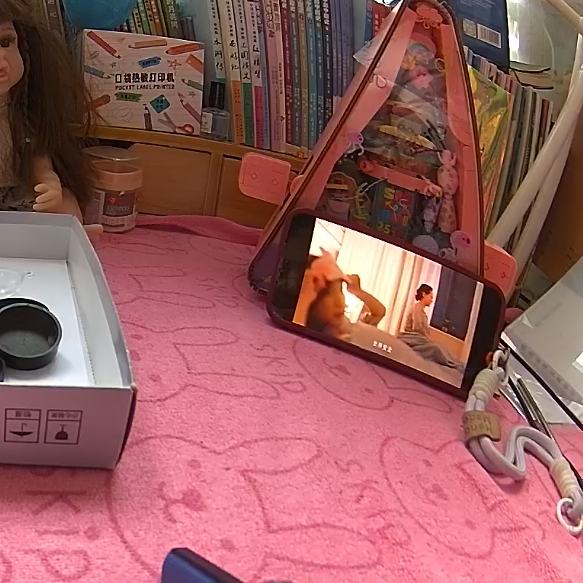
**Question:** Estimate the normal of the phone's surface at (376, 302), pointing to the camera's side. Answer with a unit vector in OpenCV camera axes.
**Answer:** x=0.05, y=-0.12, z=-0.99

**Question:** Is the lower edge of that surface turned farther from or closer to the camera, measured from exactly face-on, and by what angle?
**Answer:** 6° closer

